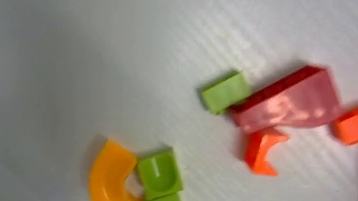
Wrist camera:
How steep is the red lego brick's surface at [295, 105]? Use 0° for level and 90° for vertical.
2°
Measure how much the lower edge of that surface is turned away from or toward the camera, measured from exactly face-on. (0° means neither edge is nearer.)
Away from the camera by 11°
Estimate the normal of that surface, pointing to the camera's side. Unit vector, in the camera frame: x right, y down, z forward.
x=0.05, y=0.16, z=-0.99
